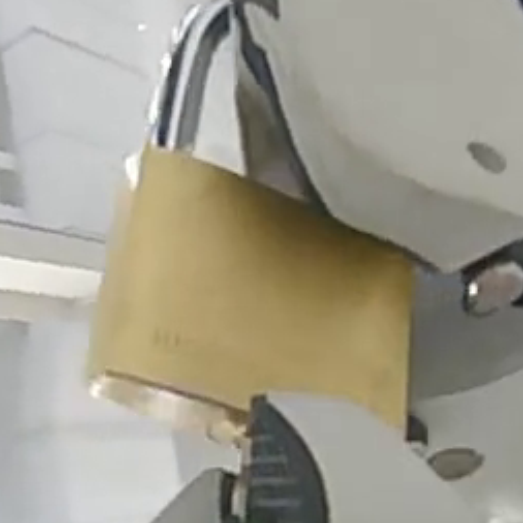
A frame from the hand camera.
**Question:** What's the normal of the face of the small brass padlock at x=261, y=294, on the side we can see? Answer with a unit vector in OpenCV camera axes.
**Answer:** [0.42, -0.45, -0.79]

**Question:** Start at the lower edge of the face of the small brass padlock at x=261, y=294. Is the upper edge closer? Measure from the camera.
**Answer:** Nope.

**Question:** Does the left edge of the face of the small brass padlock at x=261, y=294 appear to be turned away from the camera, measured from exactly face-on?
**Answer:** Nope.

